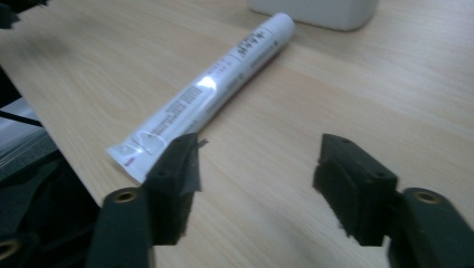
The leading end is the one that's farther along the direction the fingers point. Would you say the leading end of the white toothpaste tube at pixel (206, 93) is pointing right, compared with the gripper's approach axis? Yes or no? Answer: Yes.
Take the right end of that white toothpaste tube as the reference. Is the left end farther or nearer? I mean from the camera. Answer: Nearer.
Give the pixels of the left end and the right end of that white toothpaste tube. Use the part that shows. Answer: (121, 165) and (291, 20)
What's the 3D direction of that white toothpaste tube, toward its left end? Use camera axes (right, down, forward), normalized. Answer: [-0.68, 0.67, -0.30]
